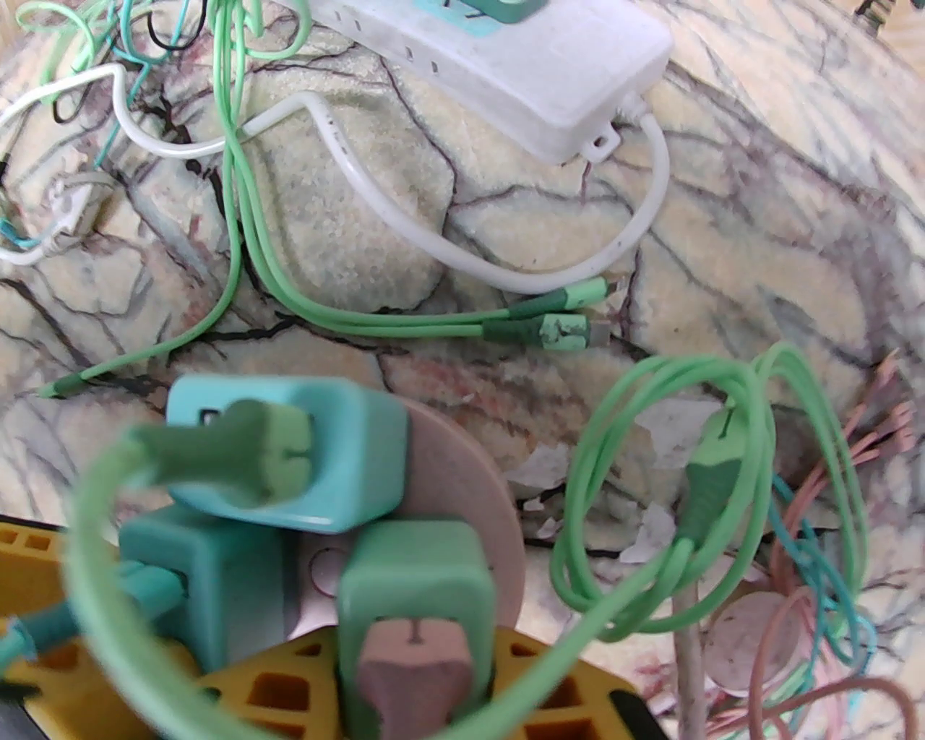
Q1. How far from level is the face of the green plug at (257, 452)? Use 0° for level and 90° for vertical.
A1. 76 degrees.

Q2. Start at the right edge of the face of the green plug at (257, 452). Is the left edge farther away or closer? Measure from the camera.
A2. Closer.

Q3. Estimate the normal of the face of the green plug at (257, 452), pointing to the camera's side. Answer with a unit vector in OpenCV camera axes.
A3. [0.96, 0.01, -0.27]

